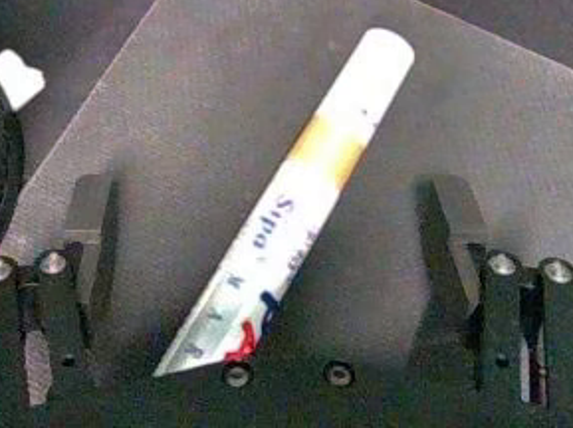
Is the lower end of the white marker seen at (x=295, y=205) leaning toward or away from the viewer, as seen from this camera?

toward the viewer

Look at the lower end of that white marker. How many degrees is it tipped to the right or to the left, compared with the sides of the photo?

to the left by 30 degrees

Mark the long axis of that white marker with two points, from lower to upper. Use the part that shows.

(x=184, y=395) and (x=394, y=33)

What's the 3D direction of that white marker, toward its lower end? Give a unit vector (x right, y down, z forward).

(-0.49, 0.80, -0.33)

